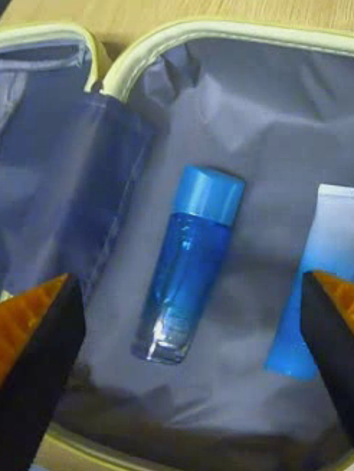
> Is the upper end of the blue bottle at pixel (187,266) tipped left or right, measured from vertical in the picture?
Right
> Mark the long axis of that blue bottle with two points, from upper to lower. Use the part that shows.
(217,169) and (154,362)
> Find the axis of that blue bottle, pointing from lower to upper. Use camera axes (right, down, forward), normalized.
x=0.26, y=-0.96, z=-0.04
